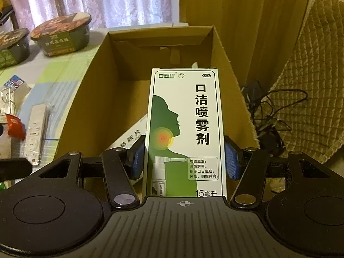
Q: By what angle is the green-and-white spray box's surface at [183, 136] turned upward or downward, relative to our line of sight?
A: 20 degrees up
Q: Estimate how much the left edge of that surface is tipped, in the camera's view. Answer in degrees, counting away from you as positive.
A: 1
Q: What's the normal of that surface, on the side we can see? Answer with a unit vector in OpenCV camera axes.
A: (-0.07, -0.37, -0.92)
